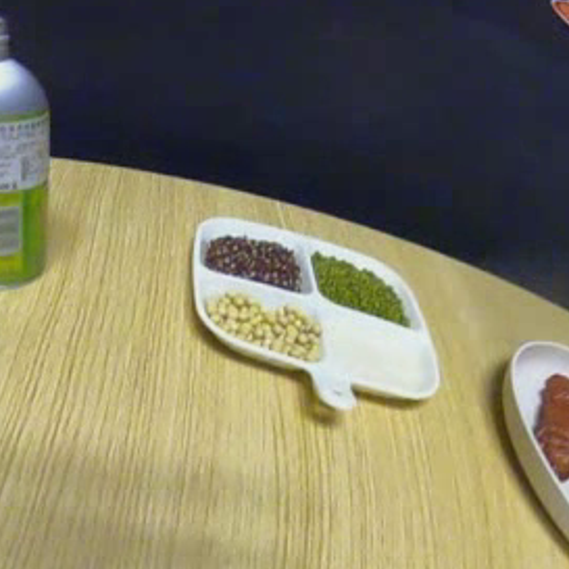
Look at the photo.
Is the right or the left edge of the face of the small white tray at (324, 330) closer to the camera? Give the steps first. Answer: Normal (right, down, forward): x=0.27, y=-0.81, z=-0.52
Result: the left edge
